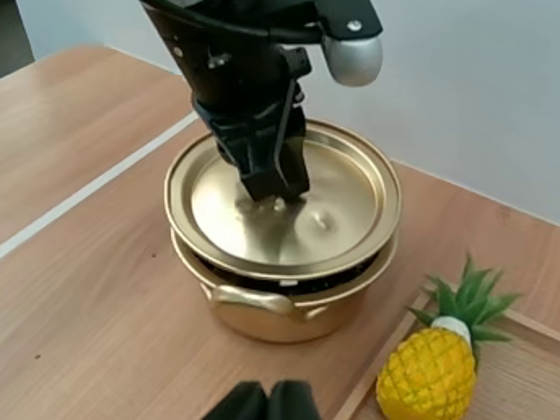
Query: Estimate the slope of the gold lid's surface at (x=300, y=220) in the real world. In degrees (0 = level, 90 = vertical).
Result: 5 degrees
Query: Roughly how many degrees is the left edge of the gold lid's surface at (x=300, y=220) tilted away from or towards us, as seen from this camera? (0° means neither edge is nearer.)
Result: Towards us by 8 degrees
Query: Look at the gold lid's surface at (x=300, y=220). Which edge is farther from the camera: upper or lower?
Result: The upper edge
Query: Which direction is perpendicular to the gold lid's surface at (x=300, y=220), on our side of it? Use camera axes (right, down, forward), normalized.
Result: [0.07, -0.73, -0.69]
